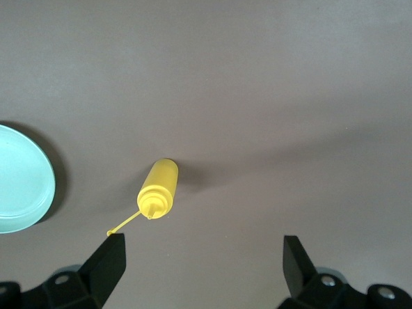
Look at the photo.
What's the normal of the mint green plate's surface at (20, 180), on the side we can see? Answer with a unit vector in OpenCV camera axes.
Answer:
(-0.02, 0.25, -0.97)
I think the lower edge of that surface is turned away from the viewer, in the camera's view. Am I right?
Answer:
yes
